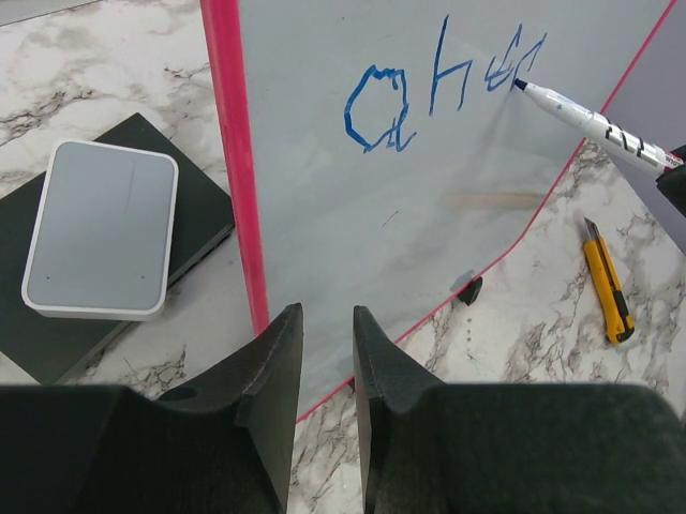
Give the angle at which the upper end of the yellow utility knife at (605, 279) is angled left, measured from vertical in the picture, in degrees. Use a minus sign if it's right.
17
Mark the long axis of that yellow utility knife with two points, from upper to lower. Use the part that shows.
(586, 218) and (624, 343)
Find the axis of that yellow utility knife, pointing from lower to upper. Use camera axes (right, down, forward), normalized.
(-0.14, -0.95, 0.27)
